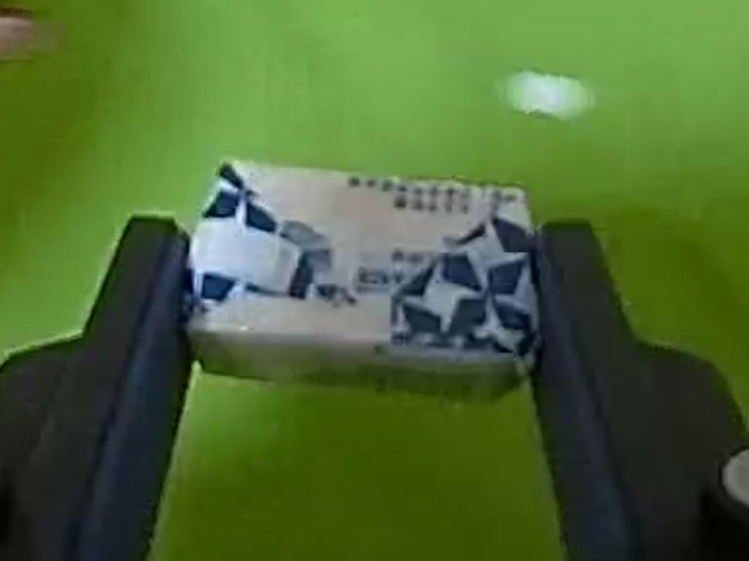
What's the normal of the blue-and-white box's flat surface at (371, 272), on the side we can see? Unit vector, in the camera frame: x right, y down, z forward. x=0.05, y=-0.47, z=-0.88
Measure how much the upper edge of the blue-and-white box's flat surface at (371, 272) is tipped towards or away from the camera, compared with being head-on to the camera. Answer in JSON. {"direction": "away", "degrees": 28}
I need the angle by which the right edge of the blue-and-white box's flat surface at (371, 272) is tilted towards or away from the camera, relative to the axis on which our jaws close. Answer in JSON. {"direction": "away", "degrees": 2}
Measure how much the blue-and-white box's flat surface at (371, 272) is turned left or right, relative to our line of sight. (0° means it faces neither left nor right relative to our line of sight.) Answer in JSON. {"direction": "right", "degrees": 3}
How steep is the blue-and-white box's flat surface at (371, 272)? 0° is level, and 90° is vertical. 12°
